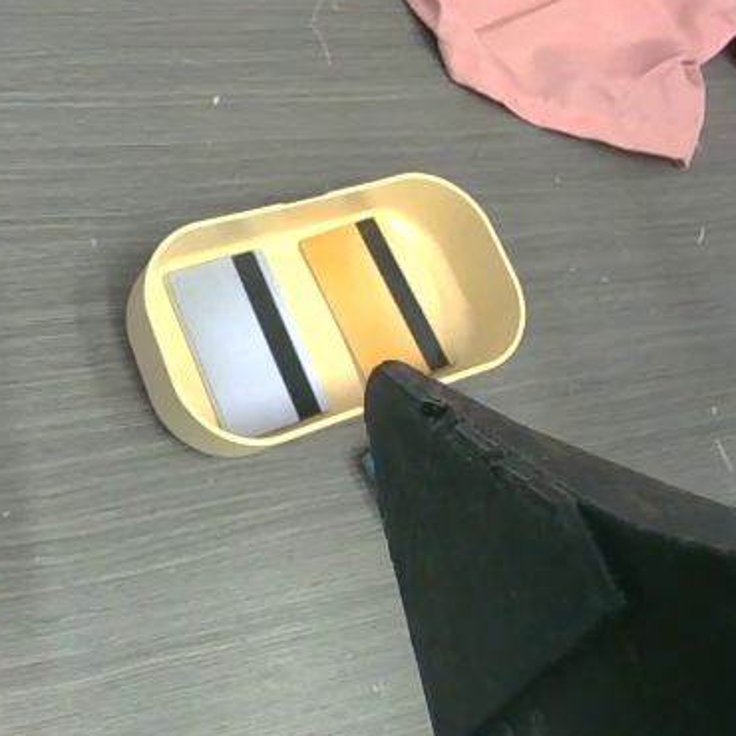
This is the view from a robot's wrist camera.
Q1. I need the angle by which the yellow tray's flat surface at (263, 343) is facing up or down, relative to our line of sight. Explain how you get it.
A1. Normal (right, down, forward): (0.50, -0.26, -0.83)
Result: 18° up.

